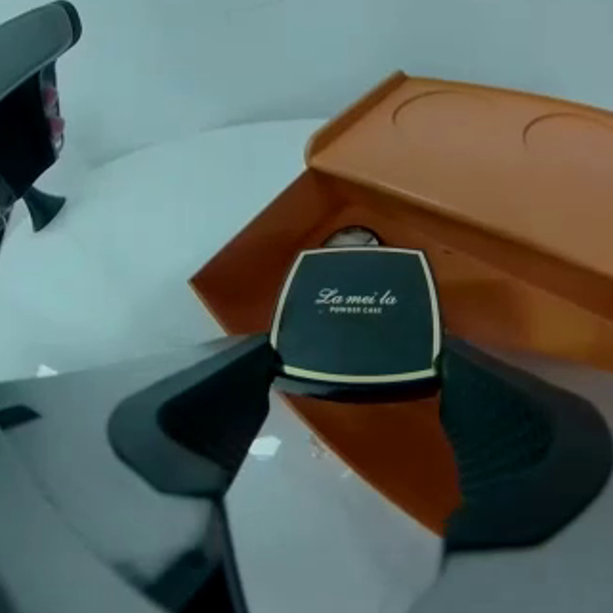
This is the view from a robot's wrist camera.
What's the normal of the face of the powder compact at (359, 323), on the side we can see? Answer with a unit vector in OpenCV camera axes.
(-0.24, -0.52, -0.82)
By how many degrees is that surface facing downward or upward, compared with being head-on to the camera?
Up by 28 degrees.
